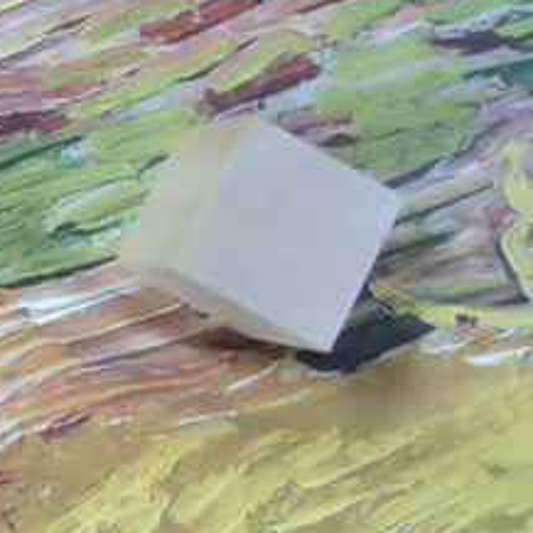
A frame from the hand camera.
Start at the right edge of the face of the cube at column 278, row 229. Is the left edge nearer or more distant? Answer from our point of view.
nearer
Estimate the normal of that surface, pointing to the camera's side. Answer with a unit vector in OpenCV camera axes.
(0.43, 0.03, -0.90)
